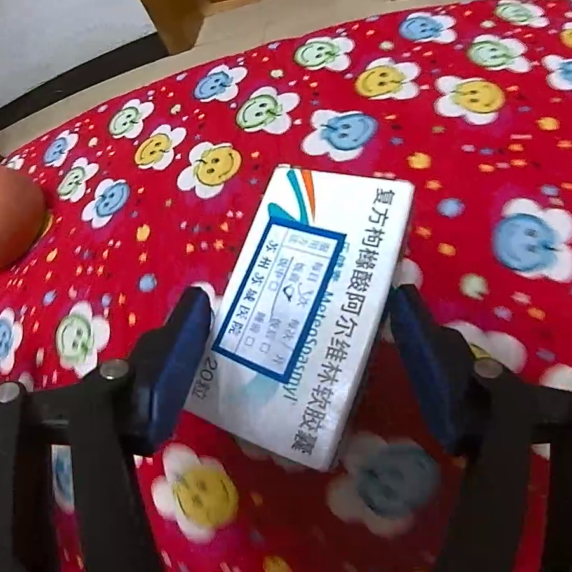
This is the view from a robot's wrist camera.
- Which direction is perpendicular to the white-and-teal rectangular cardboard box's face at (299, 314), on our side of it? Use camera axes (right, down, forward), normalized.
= (-0.37, -0.24, -0.90)
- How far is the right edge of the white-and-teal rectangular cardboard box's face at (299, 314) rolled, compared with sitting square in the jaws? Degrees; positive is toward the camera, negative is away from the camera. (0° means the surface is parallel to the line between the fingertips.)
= 20
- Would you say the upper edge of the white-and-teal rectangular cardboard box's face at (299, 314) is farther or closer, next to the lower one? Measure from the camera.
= farther
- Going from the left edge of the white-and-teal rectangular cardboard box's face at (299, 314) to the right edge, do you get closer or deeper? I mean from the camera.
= closer
